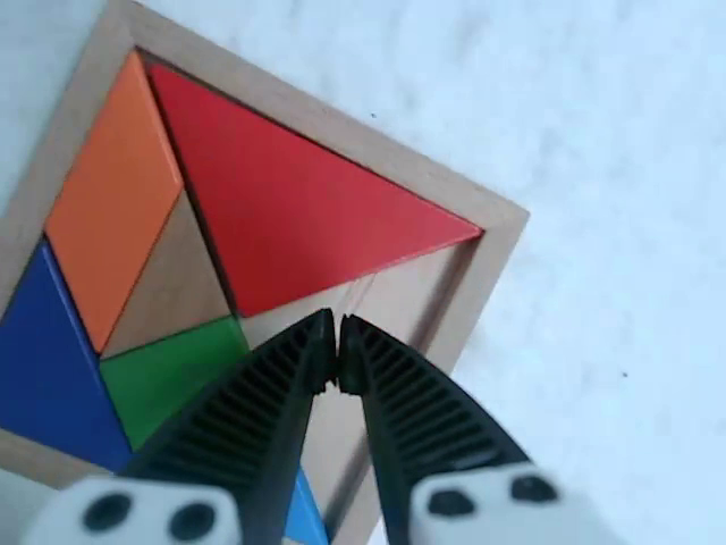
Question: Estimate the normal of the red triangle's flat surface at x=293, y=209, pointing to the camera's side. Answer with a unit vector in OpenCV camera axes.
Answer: x=0.07, y=0.08, z=-0.99

